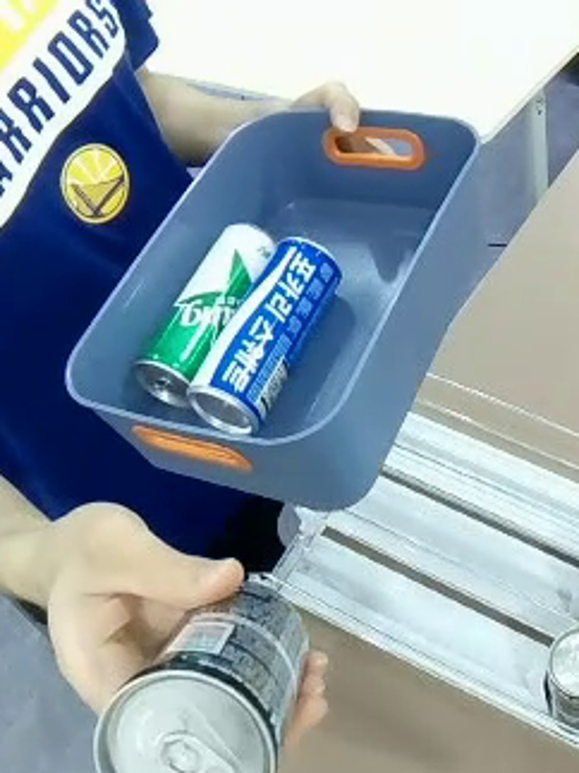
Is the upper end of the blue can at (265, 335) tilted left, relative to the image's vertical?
No

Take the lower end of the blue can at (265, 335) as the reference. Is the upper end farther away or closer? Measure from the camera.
Farther away

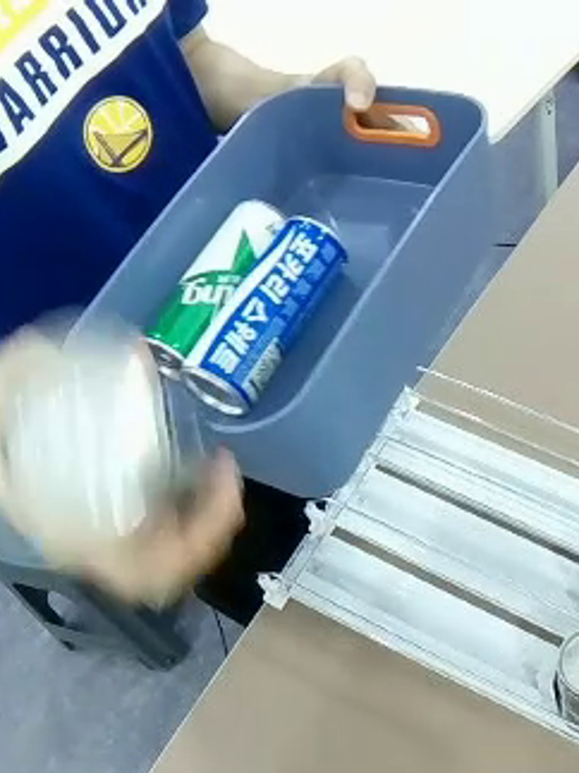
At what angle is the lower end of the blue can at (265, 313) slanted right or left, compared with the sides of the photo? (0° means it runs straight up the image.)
36 degrees left

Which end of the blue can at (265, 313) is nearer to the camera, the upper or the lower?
Lower

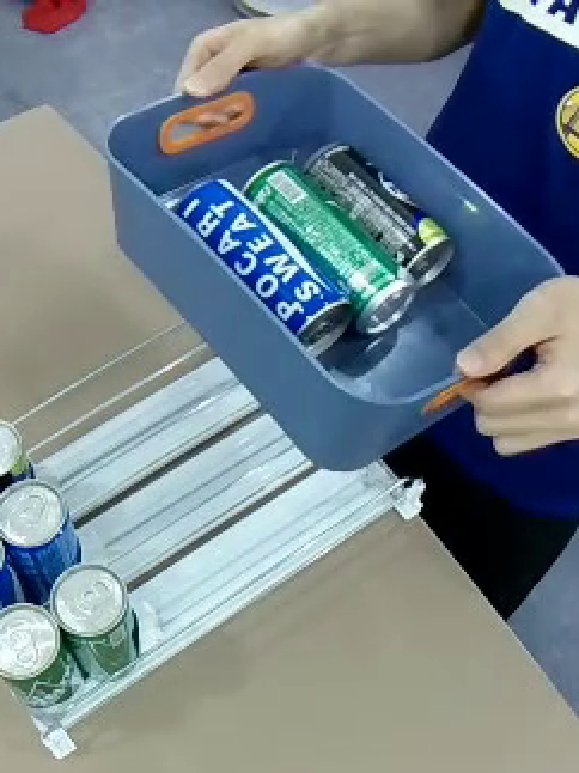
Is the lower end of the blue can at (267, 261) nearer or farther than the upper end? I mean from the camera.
Nearer

